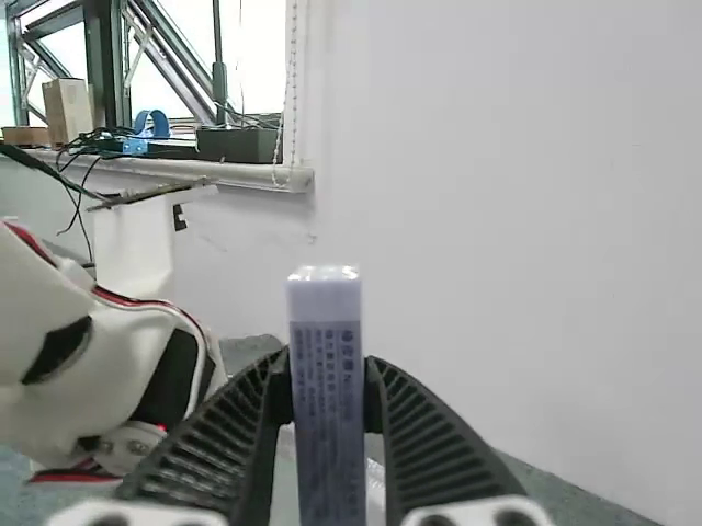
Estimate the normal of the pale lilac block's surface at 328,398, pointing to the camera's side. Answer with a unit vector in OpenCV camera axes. [-0.05, 0.24, -0.97]
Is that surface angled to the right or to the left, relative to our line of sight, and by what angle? 6 deg left
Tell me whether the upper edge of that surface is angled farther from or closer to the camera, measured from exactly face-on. Closer
